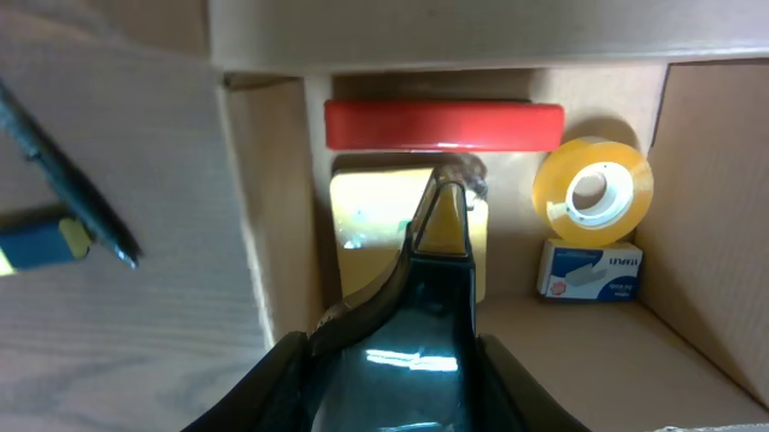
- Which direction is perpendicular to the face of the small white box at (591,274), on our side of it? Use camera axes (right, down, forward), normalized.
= [0.03, 0.28, -0.96]
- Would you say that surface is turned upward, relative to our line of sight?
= No
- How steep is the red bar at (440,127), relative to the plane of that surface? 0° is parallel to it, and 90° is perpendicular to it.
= 6 degrees
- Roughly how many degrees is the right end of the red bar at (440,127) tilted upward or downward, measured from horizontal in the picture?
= 0 degrees
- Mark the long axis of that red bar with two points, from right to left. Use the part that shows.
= (563,127) and (325,127)
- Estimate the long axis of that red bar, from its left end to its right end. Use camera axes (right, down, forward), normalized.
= [1.00, 0.01, -0.08]
